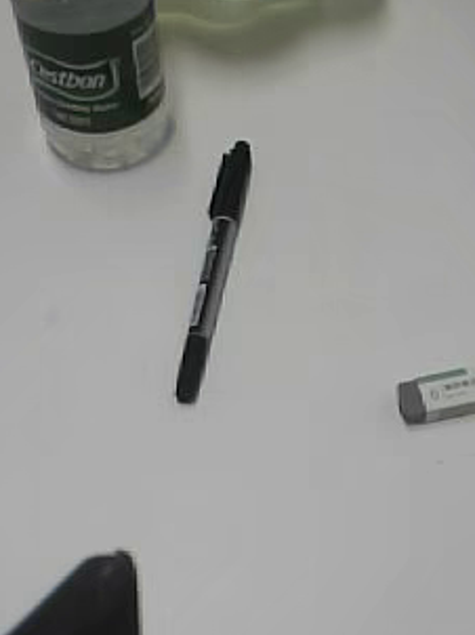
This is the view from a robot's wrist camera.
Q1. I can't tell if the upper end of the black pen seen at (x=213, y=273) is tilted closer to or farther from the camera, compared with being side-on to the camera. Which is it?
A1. Farther from the camera

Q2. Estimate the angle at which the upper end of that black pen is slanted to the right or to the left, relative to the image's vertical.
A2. 12 degrees to the right

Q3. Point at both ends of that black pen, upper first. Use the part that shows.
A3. (x=242, y=141) and (x=185, y=403)

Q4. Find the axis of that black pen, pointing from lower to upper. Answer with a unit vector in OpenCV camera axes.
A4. (0.15, -0.79, 0.59)

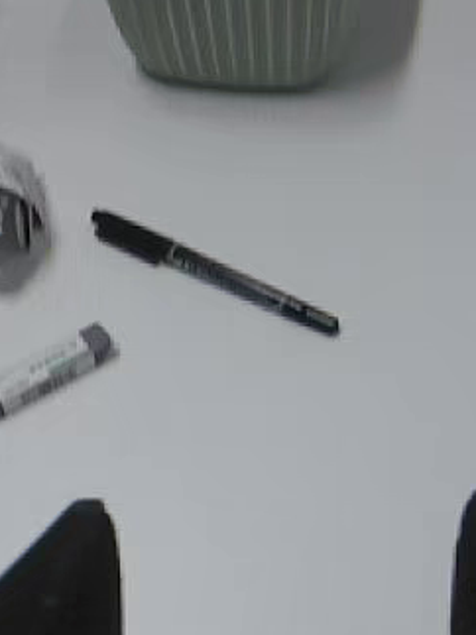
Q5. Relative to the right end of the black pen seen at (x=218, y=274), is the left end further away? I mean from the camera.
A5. Yes

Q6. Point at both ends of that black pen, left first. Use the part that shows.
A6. (x=91, y=218) and (x=340, y=329)

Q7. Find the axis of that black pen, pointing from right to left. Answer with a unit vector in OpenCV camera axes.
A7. (-0.85, -0.38, 0.37)

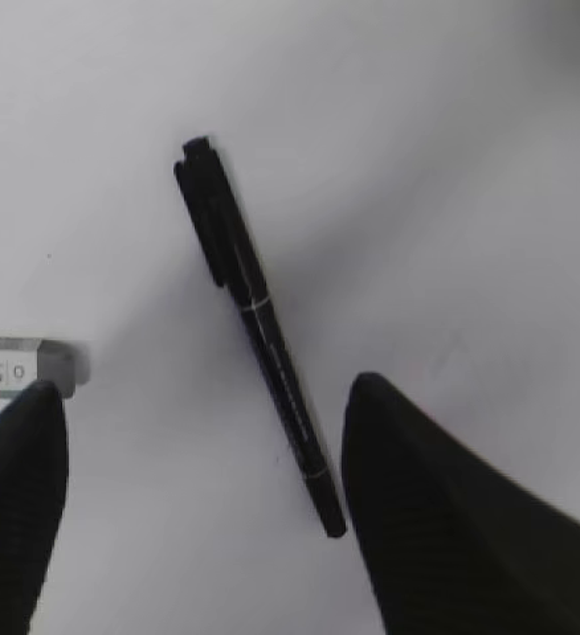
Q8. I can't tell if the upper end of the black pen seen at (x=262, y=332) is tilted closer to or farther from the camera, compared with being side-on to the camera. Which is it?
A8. Closer to the camera

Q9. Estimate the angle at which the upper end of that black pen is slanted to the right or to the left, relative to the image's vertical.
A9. 21 degrees to the left

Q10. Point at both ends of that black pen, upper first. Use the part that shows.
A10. (x=189, y=141) and (x=340, y=535)

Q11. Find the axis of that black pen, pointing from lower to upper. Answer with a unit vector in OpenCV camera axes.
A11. (-0.31, -0.86, -0.42)

